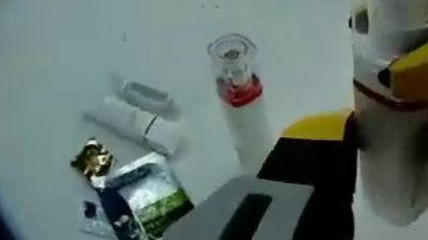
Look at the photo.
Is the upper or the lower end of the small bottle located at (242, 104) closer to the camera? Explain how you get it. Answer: Ends: lower (262, 172); upper (229, 35)
Axis, upper to lower (right, down, forward): [0.21, 0.73, 0.65]
Result: The upper end
